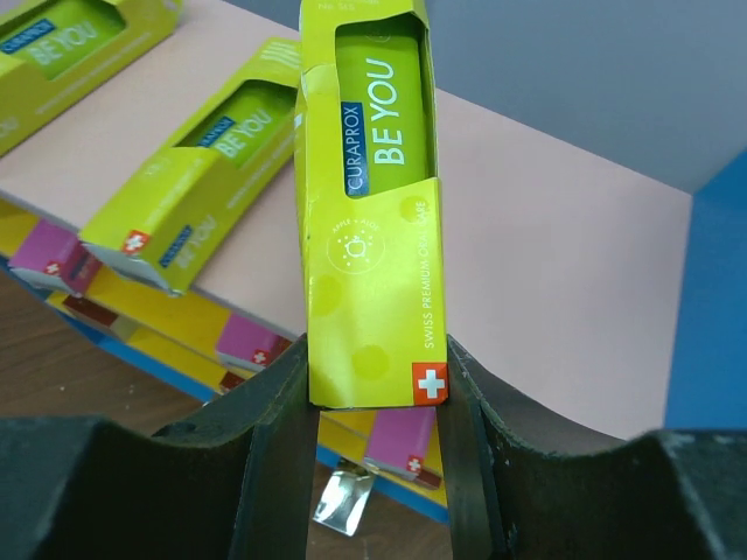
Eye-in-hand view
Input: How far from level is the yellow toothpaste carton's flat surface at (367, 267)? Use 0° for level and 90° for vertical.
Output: 16 deg.
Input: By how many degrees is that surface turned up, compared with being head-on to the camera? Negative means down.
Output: 15
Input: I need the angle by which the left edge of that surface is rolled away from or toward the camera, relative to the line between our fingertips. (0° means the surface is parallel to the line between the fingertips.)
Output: Toward by 1 deg.
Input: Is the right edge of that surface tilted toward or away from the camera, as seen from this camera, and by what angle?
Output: Toward by 1 deg.
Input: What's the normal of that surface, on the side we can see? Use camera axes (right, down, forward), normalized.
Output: (-0.01, -0.24, -0.97)
